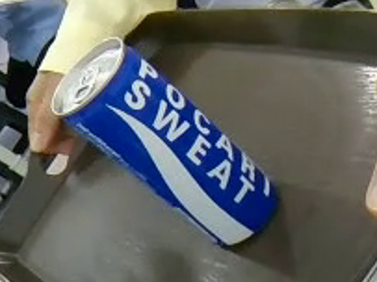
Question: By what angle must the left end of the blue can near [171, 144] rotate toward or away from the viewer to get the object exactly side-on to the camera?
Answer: Turn it away from the viewer by 27 degrees

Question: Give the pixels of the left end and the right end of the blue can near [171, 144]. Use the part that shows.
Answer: [77, 62] and [261, 230]

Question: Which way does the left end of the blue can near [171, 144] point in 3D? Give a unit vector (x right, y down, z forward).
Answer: x=-0.64, y=-0.62, z=-0.45

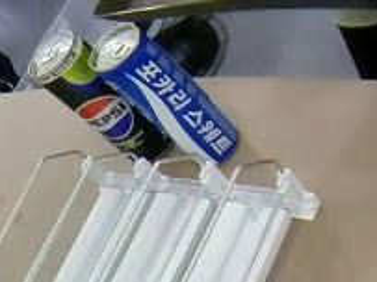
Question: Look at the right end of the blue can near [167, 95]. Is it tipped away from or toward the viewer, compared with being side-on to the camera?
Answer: Away

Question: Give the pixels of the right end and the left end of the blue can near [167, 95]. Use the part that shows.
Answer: [227, 158] and [102, 36]

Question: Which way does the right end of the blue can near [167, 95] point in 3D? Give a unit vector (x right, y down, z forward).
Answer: x=0.61, y=0.63, z=0.48

